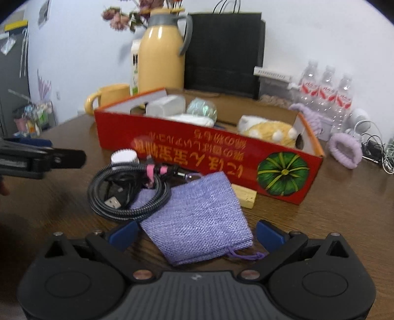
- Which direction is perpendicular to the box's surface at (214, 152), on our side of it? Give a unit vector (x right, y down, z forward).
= x=-0.38, y=0.49, z=-0.78
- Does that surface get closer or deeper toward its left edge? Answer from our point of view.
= Deeper
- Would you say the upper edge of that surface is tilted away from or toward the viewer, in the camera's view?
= Toward
